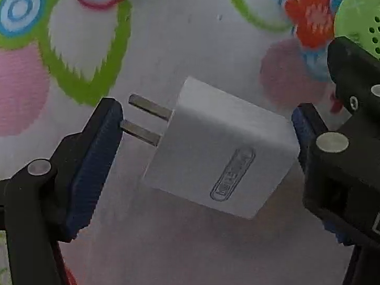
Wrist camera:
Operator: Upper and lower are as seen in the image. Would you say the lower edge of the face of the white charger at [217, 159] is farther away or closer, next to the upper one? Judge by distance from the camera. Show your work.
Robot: Normal (right, down, forward): (-0.15, 0.26, -0.95)
Result: farther away
